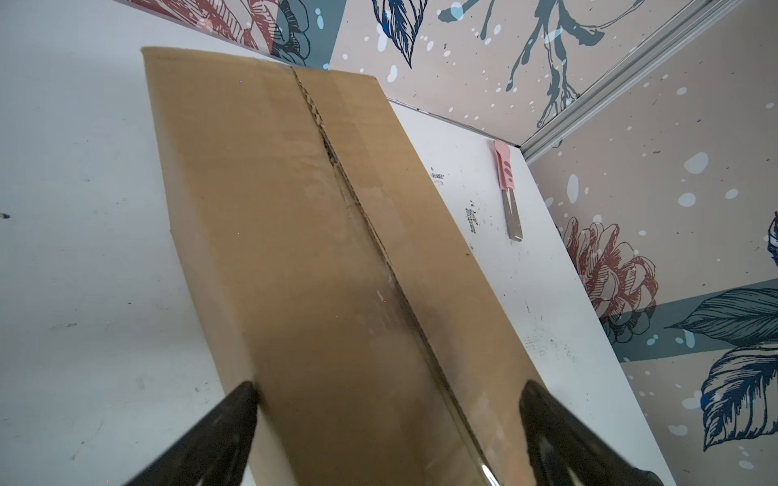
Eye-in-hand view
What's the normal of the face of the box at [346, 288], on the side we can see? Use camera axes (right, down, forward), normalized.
(0.43, -0.42, -0.80)
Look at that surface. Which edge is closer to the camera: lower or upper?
the lower edge
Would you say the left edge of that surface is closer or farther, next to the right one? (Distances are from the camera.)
closer
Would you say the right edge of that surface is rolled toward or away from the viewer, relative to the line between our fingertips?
away from the viewer
